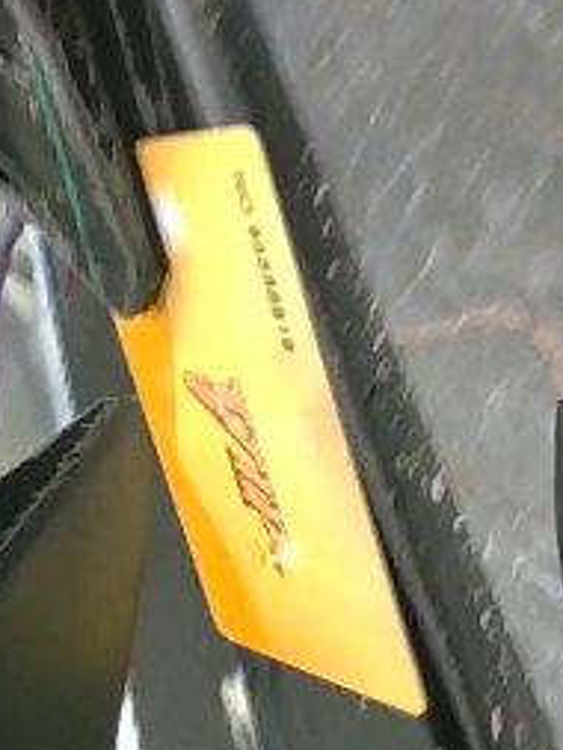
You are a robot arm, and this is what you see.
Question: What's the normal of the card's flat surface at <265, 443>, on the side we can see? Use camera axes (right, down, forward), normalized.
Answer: (-0.75, 0.39, -0.54)

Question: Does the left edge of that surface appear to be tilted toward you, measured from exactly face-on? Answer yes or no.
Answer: No.

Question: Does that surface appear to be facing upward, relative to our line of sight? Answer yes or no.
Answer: No.

